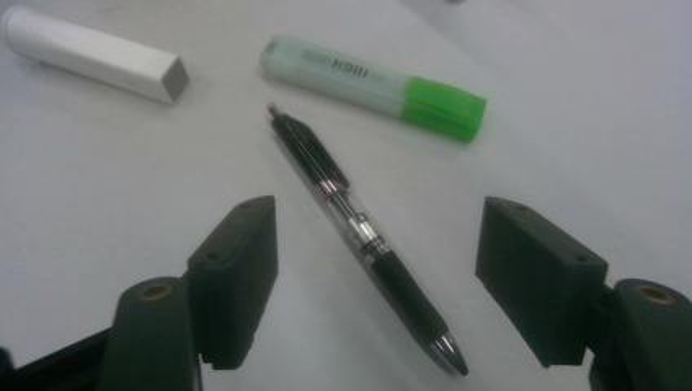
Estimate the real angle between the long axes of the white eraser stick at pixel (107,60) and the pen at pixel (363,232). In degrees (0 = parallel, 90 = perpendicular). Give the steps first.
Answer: Ends: right (186,85); left (1,25)
Axis, left to right (right, down, forward): (0.95, 0.31, -0.05)
Other ends: upper (275,101); lower (461,377)
Other axis, lower to upper: (-0.53, -0.78, 0.33)
Result: 40 degrees
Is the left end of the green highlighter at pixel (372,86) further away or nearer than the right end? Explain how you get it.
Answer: Ends: left (262,51); right (481,121)
Axis, right to left (right, down, forward): (-0.93, -0.34, 0.13)
Result: further away
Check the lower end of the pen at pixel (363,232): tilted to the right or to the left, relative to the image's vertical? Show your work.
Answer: Ends: lower (461,377); upper (275,101)
Result: right
